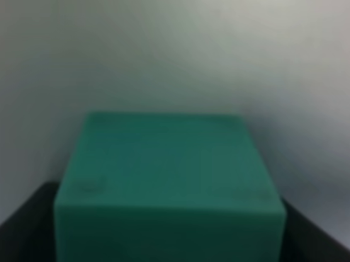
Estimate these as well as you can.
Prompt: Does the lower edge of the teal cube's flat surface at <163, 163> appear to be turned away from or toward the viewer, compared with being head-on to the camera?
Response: toward

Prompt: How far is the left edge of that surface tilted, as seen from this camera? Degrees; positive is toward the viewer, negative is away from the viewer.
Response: 5

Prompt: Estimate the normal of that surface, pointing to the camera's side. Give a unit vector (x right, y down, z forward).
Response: x=0.06, y=-0.83, z=-0.56

